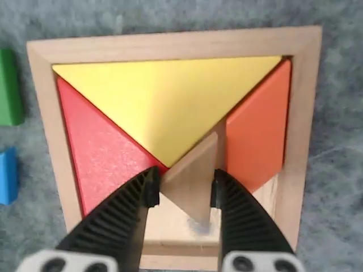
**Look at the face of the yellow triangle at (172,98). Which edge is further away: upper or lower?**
The lower edge.

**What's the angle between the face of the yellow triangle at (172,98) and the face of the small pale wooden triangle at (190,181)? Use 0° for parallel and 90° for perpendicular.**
8 degrees.

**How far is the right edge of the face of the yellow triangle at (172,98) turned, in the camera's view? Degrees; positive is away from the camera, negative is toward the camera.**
-8

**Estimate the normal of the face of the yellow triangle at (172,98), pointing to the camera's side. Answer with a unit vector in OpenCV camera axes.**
[-0.10, 0.38, -0.92]

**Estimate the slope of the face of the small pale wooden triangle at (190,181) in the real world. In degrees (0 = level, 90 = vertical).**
6 degrees.

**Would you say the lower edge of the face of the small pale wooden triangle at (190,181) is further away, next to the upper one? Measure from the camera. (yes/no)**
Yes.

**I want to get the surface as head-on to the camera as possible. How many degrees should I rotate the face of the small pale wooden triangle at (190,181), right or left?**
Turn it right by 1 degree.

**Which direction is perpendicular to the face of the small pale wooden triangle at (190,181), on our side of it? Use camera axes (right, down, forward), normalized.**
[-0.04, 0.27, -0.96]

